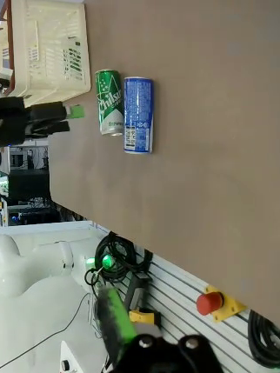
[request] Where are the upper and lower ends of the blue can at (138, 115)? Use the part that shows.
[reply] (137, 77) and (138, 153)
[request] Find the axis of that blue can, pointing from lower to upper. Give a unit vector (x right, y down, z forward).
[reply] (0.06, -0.98, -0.19)
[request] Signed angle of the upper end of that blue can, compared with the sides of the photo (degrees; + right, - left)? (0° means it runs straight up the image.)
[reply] 0
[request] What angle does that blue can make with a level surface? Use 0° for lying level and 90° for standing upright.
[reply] 0 degrees.
